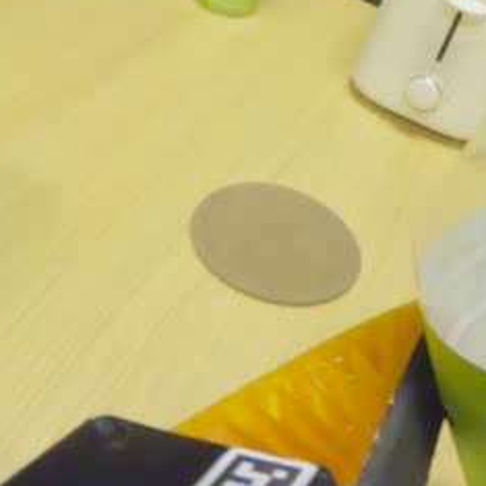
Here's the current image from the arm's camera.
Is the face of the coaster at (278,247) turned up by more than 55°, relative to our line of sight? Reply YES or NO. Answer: NO
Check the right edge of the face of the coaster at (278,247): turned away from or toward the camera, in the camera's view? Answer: away from the camera
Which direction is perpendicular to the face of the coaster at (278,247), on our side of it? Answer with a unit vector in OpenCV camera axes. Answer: x=0.17, y=-0.67, z=-0.72
